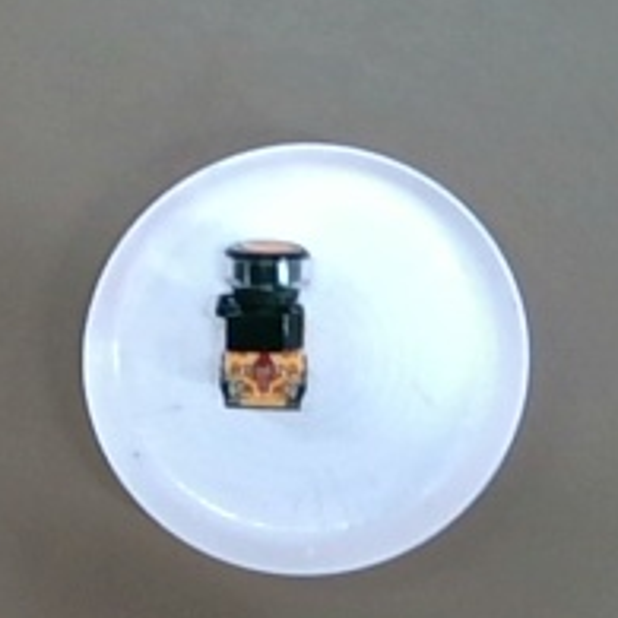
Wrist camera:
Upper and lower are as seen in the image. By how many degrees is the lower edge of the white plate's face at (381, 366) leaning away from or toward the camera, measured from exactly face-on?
away by 12°
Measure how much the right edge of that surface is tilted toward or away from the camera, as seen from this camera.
away by 5°
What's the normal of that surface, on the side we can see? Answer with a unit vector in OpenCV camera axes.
[0.04, 0.16, -0.99]
